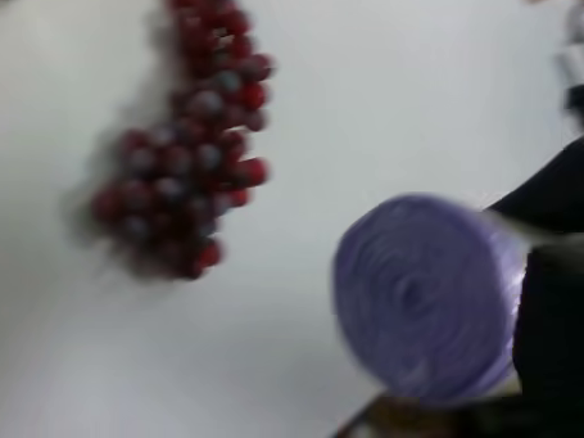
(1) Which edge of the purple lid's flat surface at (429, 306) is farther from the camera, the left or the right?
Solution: left
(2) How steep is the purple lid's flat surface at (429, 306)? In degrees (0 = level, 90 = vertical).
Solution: 80°
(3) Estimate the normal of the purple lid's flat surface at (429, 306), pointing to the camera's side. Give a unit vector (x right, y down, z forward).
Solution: (-0.59, -0.03, -0.80)
